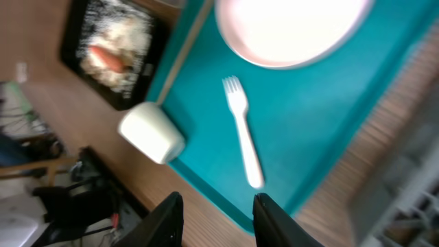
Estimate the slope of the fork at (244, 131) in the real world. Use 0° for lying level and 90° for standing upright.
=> 1°
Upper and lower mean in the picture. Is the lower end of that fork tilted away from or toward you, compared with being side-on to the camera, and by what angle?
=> toward by 1°
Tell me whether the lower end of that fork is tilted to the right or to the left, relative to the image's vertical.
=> right
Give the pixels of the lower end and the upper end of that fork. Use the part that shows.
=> (256, 188) and (231, 76)
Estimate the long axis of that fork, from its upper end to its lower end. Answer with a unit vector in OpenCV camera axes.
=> (0.21, 0.98, -0.07)
